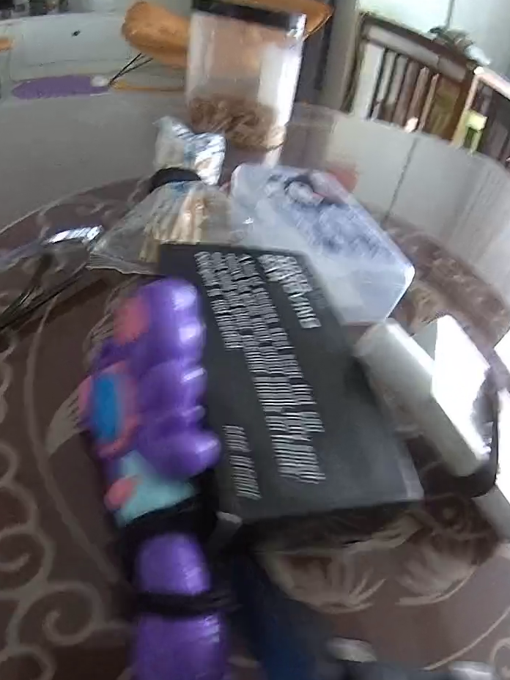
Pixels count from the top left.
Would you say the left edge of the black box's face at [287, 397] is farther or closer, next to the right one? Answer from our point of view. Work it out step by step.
Normal (right, down, forward): x=0.29, y=-0.69, z=-0.66
Result: closer
